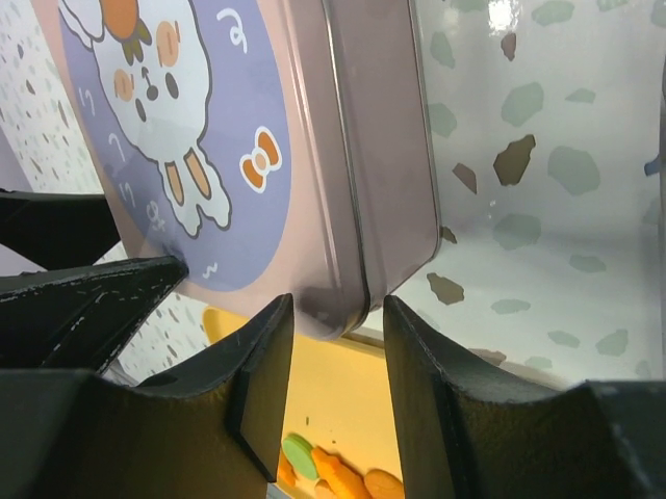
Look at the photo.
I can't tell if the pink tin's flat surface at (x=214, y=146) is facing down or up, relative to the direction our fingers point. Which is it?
Up
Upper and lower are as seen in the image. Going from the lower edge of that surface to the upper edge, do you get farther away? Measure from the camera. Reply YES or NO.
NO
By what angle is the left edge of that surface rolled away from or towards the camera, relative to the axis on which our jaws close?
Away by 39 degrees
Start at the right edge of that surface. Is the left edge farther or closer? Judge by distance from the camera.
Farther
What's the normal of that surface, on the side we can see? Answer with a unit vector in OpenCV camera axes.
x=-0.65, y=0.35, z=-0.68
